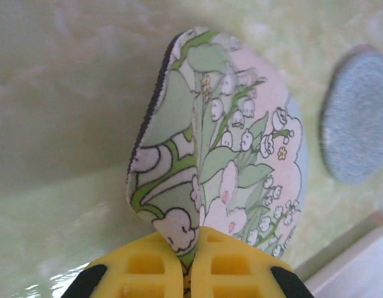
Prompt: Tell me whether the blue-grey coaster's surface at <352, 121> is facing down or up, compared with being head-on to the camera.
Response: down

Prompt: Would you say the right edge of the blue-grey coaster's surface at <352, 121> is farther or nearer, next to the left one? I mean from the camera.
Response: farther

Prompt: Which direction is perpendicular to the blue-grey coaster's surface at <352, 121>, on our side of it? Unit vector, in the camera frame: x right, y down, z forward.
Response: [0.48, 0.18, -0.86]

